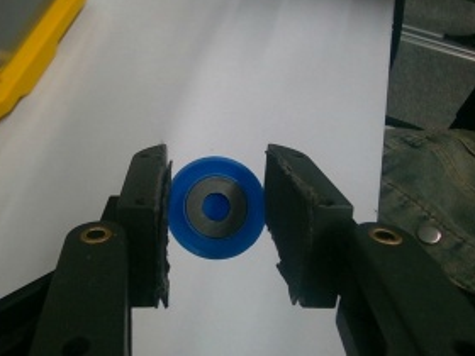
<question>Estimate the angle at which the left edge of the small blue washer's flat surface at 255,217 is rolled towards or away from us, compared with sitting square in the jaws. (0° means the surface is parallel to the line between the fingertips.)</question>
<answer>away by 1 degree</answer>
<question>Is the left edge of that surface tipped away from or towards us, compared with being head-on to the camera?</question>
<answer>towards</answer>
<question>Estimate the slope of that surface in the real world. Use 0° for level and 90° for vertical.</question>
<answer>18 degrees</answer>
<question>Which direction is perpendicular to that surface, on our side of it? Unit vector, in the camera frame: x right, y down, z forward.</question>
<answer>x=0.13, y=-0.15, z=-0.98</answer>
